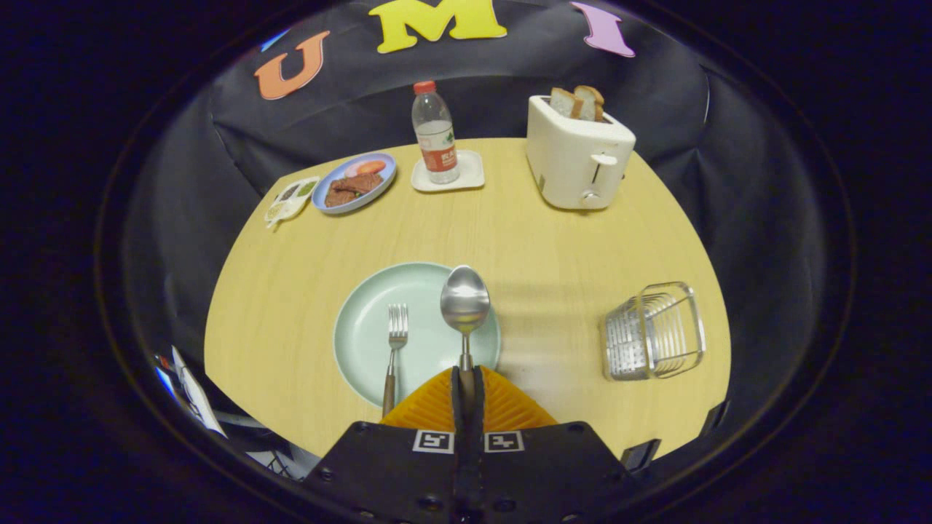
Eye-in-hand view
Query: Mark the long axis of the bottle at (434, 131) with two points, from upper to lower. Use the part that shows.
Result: (423, 81) and (446, 183)
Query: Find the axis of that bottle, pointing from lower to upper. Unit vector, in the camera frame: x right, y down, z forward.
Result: [-0.11, -0.54, -0.83]
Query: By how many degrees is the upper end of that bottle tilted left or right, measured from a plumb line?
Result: 0 degrees
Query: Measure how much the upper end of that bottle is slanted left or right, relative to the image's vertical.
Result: Left by 12 degrees
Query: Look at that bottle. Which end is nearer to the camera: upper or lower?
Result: Upper
